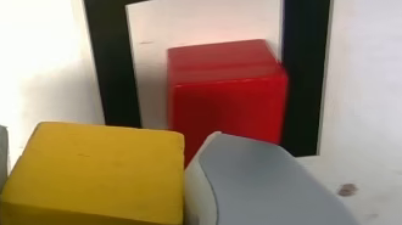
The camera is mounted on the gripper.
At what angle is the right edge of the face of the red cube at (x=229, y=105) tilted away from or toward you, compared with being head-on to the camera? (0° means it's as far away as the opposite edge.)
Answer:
10° away
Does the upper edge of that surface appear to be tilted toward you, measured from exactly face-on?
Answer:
yes
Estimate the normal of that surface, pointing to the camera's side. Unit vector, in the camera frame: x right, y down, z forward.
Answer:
x=0.11, y=0.45, z=-0.89
